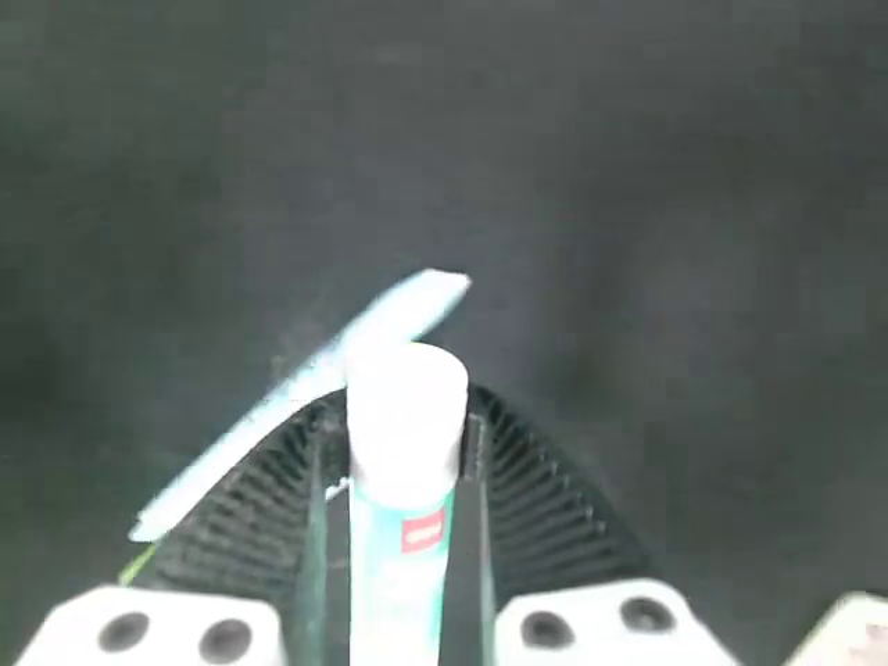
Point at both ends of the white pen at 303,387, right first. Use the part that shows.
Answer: 457,263 and 124,532
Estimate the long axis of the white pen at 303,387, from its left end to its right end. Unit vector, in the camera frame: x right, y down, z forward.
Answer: [0.76, -0.59, -0.25]
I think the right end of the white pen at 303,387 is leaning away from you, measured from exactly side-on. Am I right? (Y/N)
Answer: N
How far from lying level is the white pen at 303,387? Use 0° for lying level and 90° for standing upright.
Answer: 0 degrees
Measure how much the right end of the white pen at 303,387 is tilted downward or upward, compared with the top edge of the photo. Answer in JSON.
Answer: {"direction": "up", "degrees": 39}
